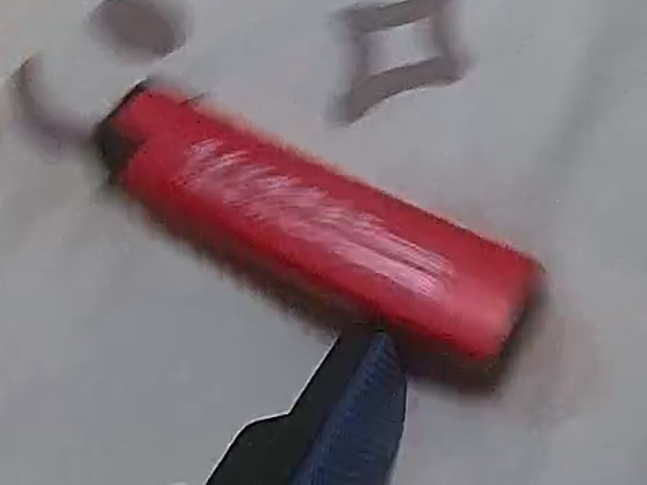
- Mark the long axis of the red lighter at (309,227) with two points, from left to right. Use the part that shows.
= (101,117) and (525,326)
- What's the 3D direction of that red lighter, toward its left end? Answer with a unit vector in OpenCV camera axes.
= x=-0.84, y=-0.39, z=0.39
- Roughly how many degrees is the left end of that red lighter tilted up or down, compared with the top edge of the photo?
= up by 26°
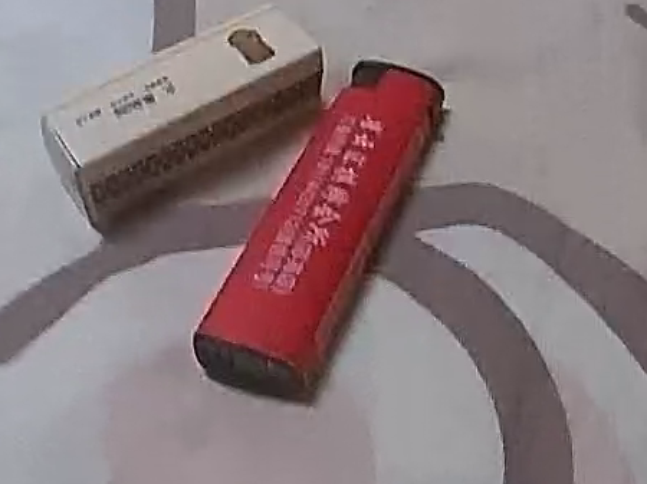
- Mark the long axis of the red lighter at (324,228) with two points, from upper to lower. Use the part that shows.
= (406,64) and (242,393)
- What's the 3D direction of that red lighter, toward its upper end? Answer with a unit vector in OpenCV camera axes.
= x=0.34, y=-0.70, z=0.63
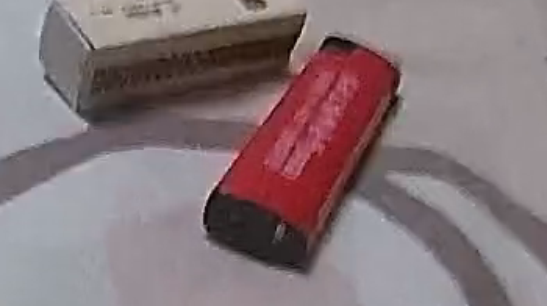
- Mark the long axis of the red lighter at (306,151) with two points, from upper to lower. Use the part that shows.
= (368,45) and (243,257)
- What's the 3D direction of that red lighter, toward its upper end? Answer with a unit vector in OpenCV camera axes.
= x=0.31, y=-0.48, z=0.82
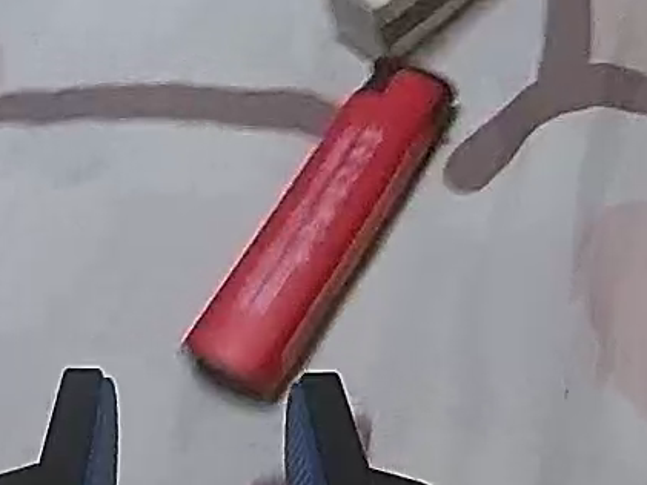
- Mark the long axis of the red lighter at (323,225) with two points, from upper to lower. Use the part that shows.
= (417,64) and (226,384)
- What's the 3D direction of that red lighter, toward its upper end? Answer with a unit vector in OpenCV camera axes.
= x=0.47, y=-0.79, z=0.40
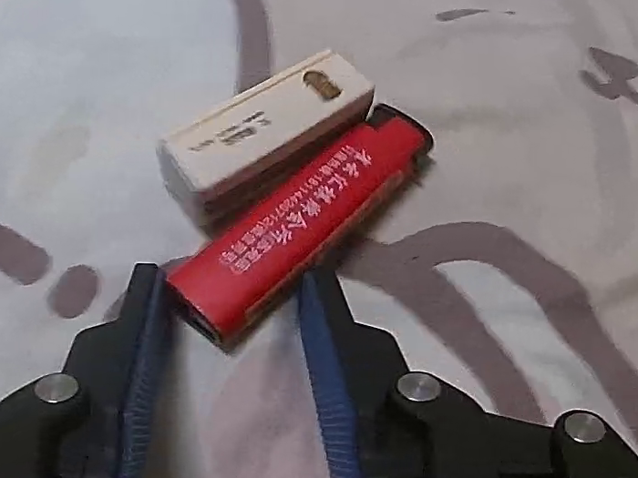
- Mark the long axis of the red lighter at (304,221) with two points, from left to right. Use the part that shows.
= (189,320) and (415,117)
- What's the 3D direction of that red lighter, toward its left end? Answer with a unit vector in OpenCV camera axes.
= x=-0.66, y=0.62, z=-0.43
